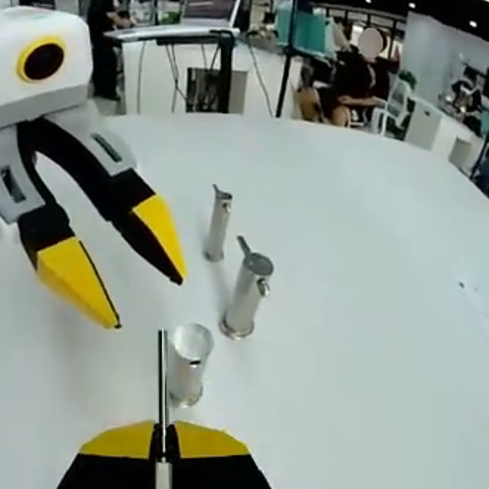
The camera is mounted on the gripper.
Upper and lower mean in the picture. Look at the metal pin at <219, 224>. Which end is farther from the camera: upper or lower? Lower.
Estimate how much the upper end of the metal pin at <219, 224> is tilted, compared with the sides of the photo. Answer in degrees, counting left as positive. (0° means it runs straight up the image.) -12
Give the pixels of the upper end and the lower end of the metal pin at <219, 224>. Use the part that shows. <226, 187> and <211, 261>
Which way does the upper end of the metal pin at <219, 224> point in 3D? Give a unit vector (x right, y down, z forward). [0.23, -0.75, -0.63]
